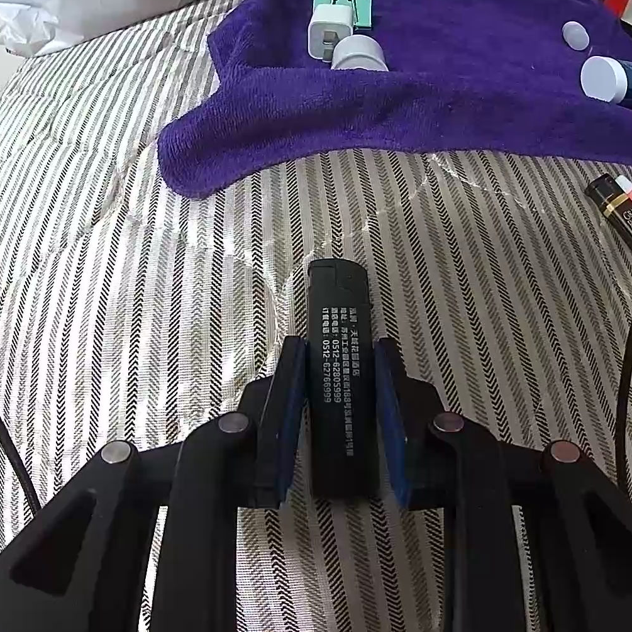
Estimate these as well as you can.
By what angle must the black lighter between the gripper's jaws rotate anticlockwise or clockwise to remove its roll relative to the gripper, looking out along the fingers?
Turn it clockwise by 1 degree.
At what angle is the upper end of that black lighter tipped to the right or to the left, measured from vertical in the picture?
To the left by 1 degree.
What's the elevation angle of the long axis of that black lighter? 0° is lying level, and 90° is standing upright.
5 degrees.
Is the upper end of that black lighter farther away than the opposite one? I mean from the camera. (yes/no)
Yes.
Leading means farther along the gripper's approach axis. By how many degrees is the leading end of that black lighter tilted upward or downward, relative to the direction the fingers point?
Upward by 47 degrees.
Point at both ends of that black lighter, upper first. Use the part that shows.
338,258 and 343,501
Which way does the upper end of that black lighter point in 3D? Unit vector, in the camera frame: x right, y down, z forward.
[0.00, -0.95, 0.30]
